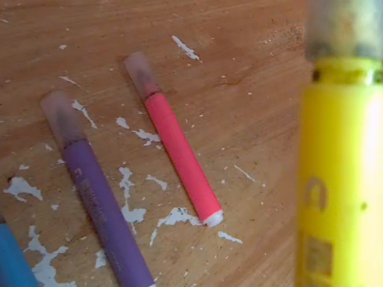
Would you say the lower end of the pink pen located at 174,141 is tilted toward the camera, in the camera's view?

yes

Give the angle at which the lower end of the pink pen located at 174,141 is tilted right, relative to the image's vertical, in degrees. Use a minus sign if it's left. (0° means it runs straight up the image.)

27

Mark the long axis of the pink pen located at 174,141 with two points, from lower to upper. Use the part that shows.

216,225 and 130,54

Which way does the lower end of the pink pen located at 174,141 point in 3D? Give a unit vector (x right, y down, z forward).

x=0.45, y=0.84, z=-0.30

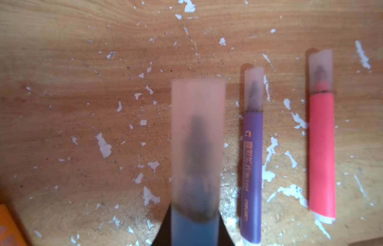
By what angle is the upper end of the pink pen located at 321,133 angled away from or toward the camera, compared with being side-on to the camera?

2 degrees away from the camera

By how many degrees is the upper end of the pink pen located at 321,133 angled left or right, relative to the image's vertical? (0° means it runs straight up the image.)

1 degree left

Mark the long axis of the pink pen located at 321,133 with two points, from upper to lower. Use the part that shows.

319,51 and 323,222

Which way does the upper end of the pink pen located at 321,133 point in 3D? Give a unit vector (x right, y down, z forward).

x=0.05, y=-1.00, z=0.05

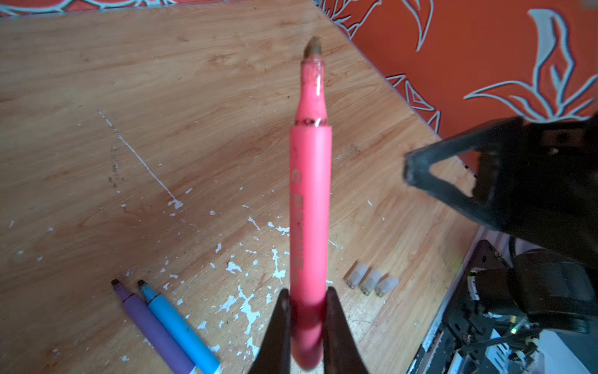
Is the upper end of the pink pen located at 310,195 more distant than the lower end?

no

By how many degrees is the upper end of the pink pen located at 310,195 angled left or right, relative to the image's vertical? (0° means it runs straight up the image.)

1 degree right

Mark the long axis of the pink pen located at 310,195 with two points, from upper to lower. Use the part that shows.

313,36 and 306,368

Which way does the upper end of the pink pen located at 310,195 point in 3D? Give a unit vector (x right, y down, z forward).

x=0.01, y=-0.98, z=-0.21

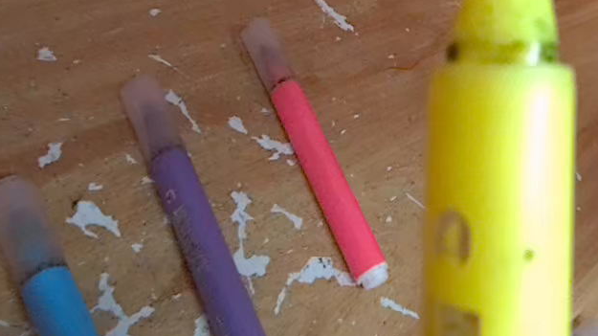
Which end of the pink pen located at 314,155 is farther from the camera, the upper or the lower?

the upper end

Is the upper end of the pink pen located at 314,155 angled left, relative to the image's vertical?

yes

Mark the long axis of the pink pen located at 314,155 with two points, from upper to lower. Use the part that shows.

250,22 and 377,287

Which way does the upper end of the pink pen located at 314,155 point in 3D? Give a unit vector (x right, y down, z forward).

x=-0.41, y=-0.83, z=0.36

